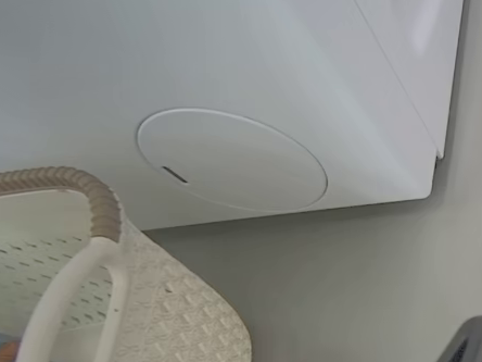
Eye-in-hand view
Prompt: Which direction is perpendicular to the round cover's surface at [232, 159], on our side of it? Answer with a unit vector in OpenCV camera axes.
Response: [-0.25, 0.83, -0.49]

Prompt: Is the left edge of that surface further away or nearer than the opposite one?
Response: Further away.

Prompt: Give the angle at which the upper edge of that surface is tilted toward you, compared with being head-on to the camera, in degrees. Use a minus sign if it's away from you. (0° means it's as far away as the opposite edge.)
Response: 58

